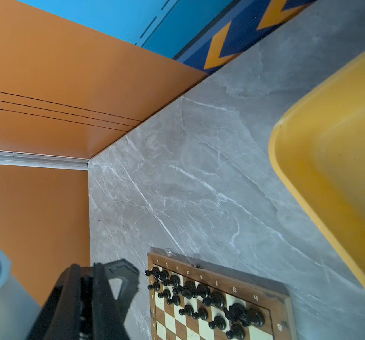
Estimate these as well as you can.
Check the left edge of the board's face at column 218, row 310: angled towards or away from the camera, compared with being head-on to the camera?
away

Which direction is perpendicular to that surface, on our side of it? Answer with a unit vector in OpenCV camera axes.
[-0.67, -0.07, -0.74]

